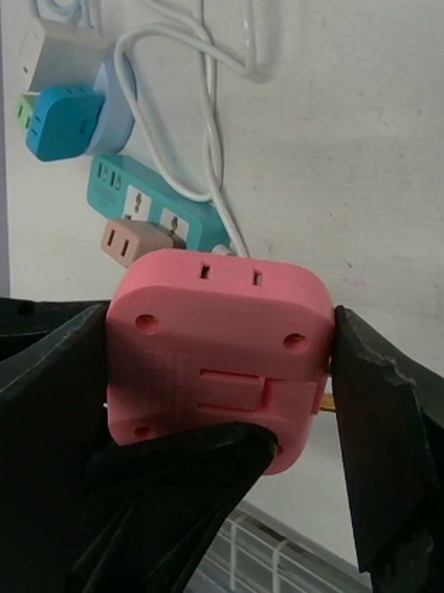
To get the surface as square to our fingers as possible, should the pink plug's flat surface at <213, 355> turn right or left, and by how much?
turn it 2 deg right

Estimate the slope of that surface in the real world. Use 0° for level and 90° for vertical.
48 deg

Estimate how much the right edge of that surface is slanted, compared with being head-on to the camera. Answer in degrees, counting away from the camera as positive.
-7

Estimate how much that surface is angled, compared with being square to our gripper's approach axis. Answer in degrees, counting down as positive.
-19

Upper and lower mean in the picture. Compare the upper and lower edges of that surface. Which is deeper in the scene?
the lower edge

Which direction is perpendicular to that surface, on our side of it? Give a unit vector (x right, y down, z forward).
(-0.08, 0.58, -0.81)

